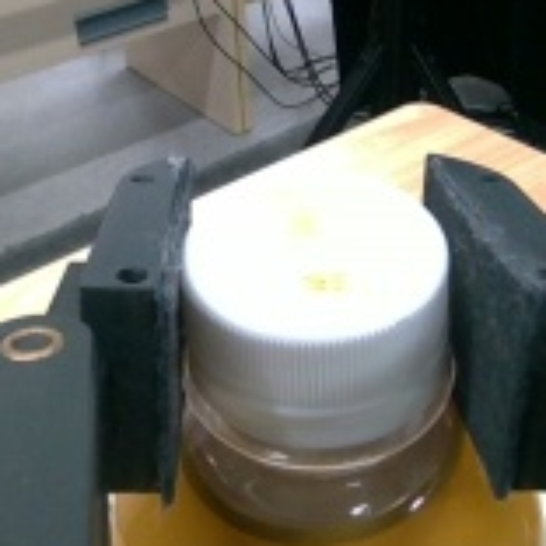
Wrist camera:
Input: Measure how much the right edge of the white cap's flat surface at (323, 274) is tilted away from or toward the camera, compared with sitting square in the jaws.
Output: 2 degrees toward
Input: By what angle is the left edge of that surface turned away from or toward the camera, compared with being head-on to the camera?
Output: 4 degrees toward
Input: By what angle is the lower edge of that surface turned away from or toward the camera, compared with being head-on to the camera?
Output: 50 degrees toward
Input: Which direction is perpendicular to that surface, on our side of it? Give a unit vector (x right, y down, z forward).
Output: [0.01, -0.76, -0.64]
